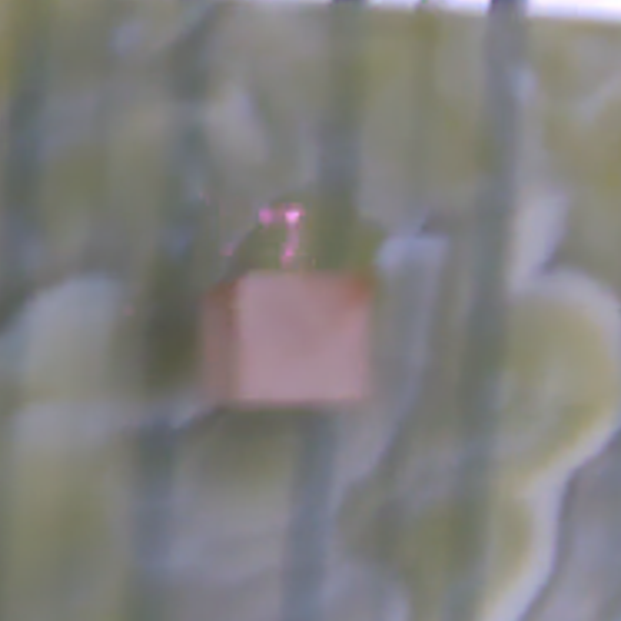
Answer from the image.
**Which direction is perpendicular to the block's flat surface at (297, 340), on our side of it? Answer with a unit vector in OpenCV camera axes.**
(0.32, -0.06, -0.95)

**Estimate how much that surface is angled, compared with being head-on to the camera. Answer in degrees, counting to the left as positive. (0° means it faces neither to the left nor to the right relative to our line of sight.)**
-18

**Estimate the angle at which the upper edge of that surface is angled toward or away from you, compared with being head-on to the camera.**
away from me by 3 degrees

